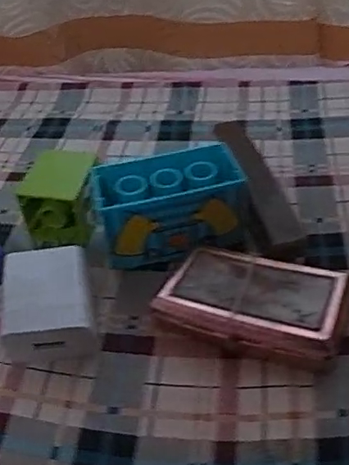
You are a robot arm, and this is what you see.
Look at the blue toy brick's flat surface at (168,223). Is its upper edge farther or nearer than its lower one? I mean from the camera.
nearer

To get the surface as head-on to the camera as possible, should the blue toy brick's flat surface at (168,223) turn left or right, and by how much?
turn it 16 degrees left

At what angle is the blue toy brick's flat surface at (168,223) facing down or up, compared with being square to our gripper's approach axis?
6 degrees down

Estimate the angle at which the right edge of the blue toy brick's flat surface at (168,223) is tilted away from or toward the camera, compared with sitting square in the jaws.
14 degrees away from the camera

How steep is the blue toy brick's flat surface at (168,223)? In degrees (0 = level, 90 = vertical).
88 degrees

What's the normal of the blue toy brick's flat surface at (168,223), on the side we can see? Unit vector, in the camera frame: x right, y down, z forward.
[0.22, 0.66, -0.72]

